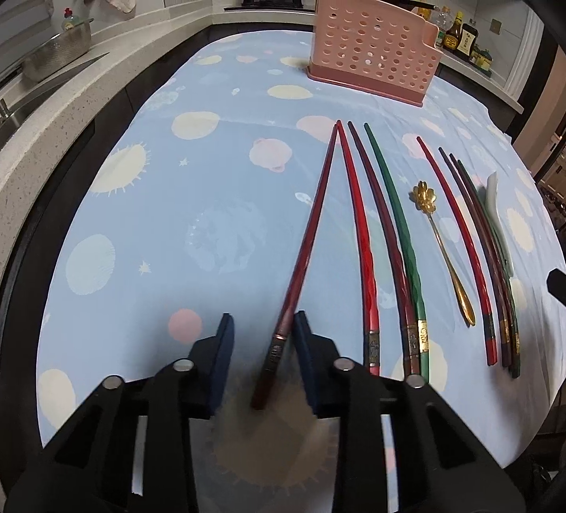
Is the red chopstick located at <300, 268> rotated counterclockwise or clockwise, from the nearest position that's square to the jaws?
clockwise
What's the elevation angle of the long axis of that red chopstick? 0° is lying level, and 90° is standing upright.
1 degree
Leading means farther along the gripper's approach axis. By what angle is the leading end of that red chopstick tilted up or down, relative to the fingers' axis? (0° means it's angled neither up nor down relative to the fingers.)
up by 48 degrees
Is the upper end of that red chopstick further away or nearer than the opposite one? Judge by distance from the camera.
further away
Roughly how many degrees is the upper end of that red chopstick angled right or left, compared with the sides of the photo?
right by 16 degrees
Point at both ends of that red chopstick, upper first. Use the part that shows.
<336, 123> and <255, 409>
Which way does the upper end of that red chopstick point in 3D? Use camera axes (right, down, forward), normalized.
x=0.28, y=-0.85, z=0.45
